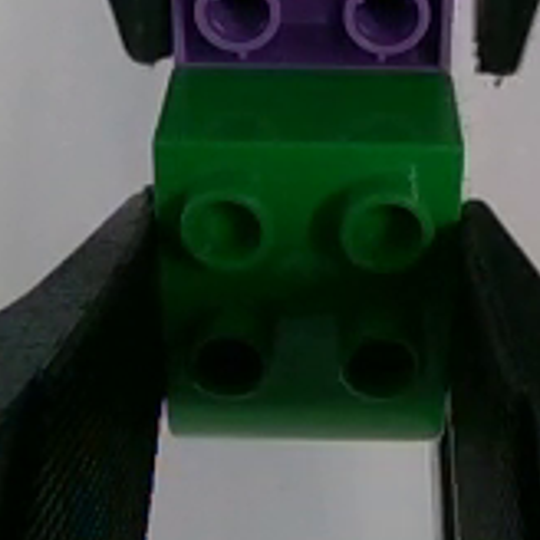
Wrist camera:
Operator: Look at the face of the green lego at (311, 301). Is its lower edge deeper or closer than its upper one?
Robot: Deeper
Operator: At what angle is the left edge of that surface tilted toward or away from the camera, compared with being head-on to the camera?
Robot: 2° away
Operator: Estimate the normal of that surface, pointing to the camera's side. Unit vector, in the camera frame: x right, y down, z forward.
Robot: (-0.06, 0.49, -0.87)
